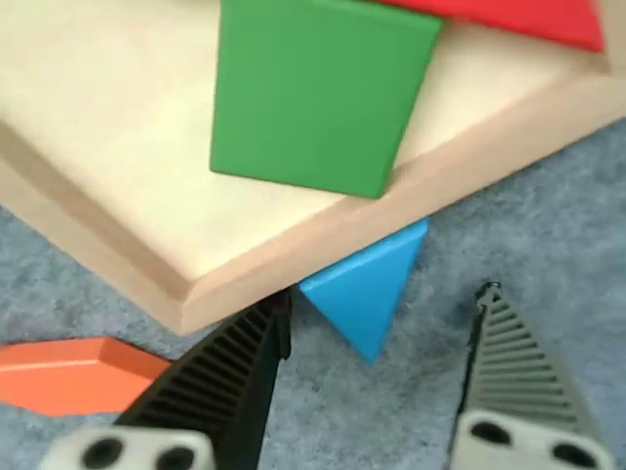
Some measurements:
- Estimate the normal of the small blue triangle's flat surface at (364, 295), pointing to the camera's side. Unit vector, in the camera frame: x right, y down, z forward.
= (0.02, 0.57, -0.82)
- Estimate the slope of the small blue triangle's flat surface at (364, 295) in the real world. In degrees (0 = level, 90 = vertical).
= 1 deg.
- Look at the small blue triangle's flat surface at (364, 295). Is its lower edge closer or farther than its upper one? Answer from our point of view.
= Farther.
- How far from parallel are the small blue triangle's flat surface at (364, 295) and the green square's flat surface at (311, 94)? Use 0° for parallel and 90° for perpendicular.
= 0 deg.
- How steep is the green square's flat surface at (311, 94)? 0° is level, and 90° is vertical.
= 1 deg.
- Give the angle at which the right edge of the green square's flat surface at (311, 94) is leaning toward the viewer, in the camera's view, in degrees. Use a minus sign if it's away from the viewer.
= -1
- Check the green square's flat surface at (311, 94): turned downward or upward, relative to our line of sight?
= Down.
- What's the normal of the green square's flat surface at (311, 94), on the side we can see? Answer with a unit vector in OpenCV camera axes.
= (0.02, 0.57, -0.82)
